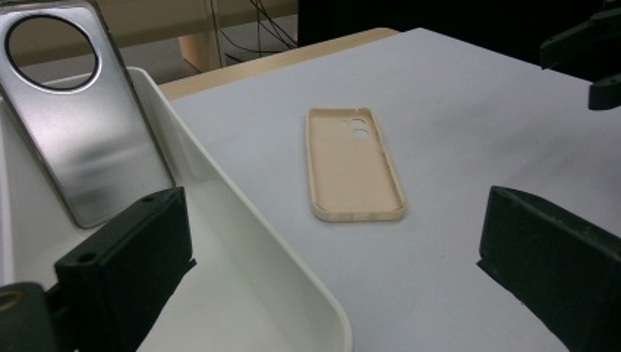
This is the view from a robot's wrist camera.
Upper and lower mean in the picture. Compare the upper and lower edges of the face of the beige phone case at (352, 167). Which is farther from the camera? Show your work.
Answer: Normal (right, down, forward): x=0.05, y=-0.74, z=-0.67
Result: The upper edge
